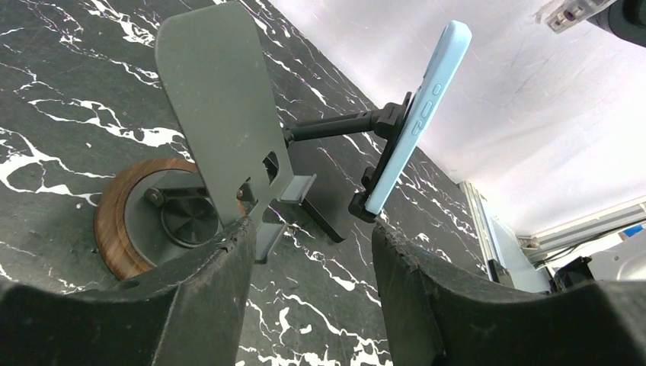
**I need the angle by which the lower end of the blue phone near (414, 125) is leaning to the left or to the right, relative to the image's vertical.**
26° left

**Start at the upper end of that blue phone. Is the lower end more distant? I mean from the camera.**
yes

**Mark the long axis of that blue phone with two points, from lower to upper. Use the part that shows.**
(370, 212) and (464, 24)

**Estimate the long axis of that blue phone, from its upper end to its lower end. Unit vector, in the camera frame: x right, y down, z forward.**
(-0.29, 0.79, 0.54)

